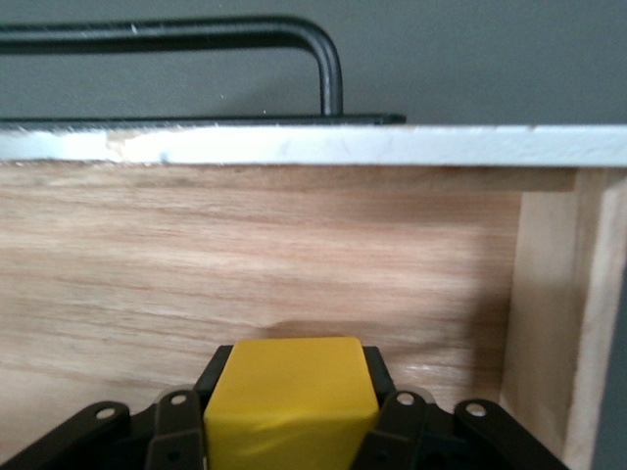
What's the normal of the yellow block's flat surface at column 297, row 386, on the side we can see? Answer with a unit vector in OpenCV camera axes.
x=-0.01, y=-0.97, z=-0.25

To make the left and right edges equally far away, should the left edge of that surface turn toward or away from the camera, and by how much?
Turn it toward the camera by 2°

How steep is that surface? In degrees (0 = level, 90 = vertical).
89°

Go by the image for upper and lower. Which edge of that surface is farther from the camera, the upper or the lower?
Upper

